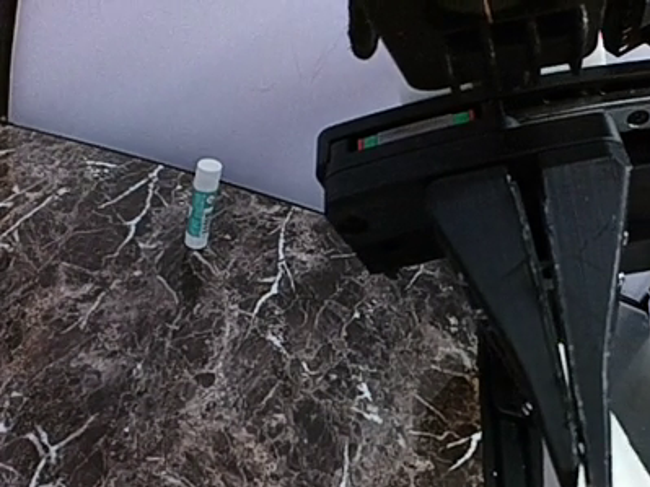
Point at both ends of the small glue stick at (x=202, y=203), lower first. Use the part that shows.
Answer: (x=195, y=248) and (x=211, y=158)
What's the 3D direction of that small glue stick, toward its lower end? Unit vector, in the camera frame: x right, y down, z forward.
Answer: (-0.26, 0.80, 0.54)
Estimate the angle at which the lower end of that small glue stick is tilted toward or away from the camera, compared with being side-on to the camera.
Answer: 31 degrees away
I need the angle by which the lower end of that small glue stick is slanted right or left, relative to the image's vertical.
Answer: 10 degrees left
